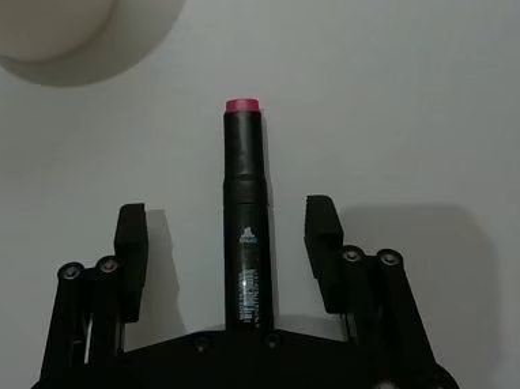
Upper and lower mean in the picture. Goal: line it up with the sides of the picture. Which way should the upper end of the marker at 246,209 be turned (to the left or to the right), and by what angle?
turn it 2 degrees right
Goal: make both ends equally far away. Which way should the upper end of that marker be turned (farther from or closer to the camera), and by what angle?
turn it 5 degrees closer to the camera
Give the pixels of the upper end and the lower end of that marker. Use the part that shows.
242,99 and 251,331
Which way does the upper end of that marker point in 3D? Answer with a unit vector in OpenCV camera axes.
(-0.04, -0.99, 0.11)
